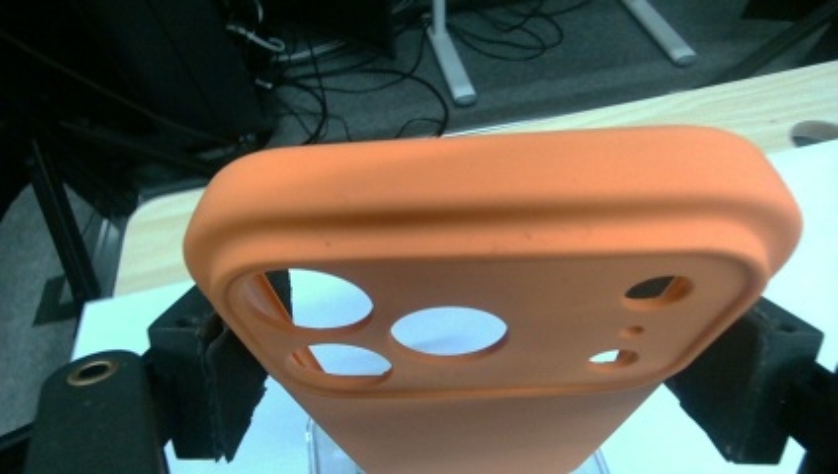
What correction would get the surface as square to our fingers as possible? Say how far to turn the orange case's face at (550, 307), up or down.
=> turn it up by 30°
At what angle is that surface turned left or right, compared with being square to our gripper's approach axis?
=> left by 1°
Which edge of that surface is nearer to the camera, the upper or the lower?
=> the upper edge
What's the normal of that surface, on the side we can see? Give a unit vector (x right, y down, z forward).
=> x=-0.01, y=0.73, z=-0.68
